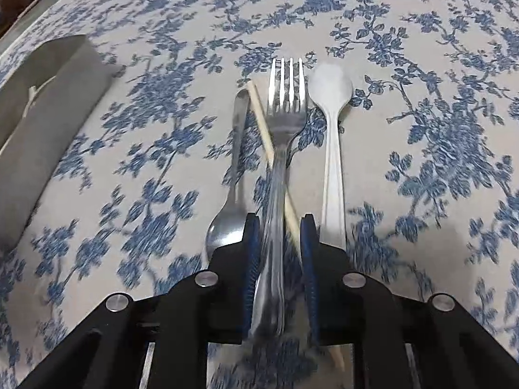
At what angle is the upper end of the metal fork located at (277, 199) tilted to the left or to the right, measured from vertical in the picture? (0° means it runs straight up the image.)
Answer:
to the right by 5°
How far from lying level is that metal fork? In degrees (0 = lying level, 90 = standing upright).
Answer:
0°
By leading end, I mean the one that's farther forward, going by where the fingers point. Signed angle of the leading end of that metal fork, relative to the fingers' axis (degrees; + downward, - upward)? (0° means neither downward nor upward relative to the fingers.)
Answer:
-42
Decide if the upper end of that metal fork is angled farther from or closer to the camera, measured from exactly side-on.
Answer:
farther from the camera
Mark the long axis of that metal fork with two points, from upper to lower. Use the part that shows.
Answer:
(290, 58) and (263, 339)
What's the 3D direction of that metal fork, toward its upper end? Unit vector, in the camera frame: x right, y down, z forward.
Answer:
[0.12, -0.90, 0.42]
